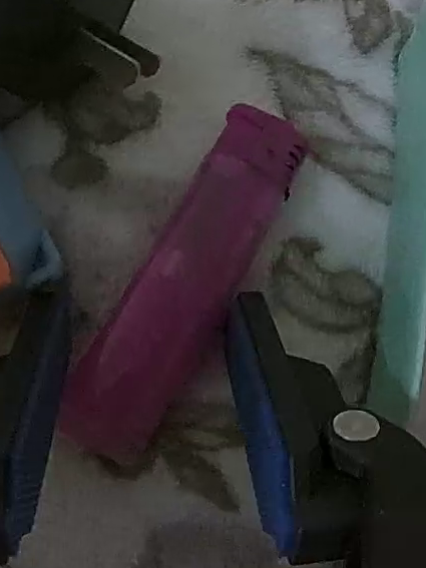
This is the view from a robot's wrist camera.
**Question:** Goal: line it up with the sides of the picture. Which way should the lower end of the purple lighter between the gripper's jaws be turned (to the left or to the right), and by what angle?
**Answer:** Turn it 32 deg to the right

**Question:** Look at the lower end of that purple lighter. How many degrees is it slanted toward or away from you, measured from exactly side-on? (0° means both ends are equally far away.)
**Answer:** 13 deg toward me

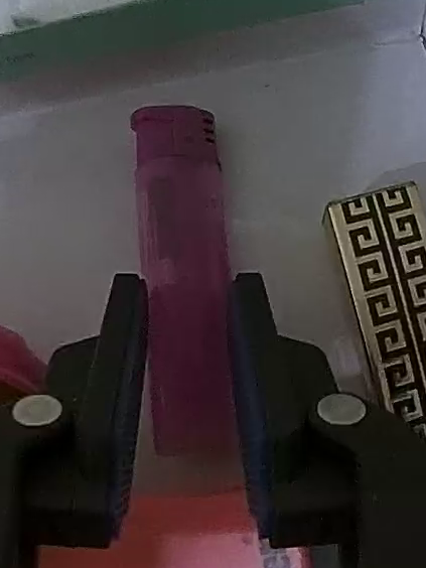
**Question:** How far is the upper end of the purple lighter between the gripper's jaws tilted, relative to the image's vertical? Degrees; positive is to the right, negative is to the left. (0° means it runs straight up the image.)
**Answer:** -6

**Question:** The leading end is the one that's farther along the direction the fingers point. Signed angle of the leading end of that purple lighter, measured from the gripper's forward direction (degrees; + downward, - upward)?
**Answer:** -43

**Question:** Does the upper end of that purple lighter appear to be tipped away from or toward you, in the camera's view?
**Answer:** Away from me

